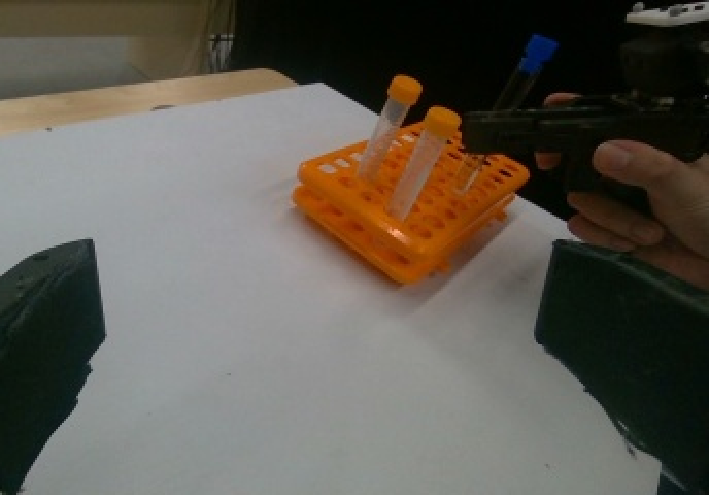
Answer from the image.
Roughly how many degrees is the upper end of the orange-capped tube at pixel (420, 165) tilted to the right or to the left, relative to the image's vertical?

right by 27 deg

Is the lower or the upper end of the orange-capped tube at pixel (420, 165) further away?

lower

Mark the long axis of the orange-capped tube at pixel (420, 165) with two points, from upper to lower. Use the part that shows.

(448, 109) and (393, 217)

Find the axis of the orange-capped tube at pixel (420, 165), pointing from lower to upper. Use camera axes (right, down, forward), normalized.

[0.32, -0.71, -0.63]

